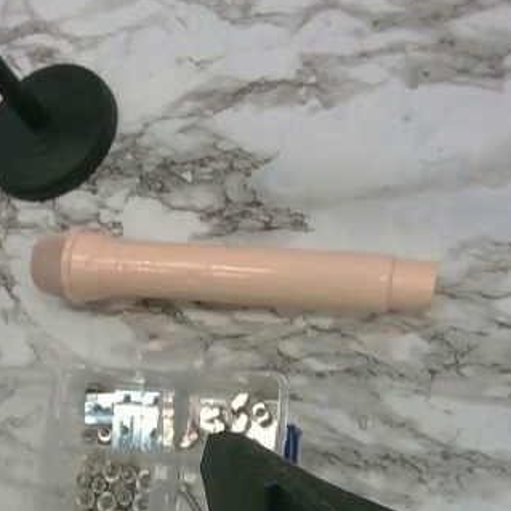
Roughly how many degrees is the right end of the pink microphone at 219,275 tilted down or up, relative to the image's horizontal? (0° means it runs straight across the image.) Down by 4°
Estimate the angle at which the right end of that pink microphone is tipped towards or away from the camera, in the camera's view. Towards by 12°
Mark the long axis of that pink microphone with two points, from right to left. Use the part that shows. 434,289 and 30,263
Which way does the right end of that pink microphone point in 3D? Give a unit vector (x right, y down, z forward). [0.99, 0.07, -0.14]
